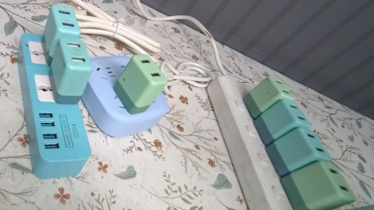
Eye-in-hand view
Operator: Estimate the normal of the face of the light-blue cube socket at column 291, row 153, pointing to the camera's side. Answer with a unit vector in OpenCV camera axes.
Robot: [-0.78, -0.28, -0.56]
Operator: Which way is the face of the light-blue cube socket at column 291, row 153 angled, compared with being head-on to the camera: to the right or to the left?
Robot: left
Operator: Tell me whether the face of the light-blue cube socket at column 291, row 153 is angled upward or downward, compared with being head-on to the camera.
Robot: up
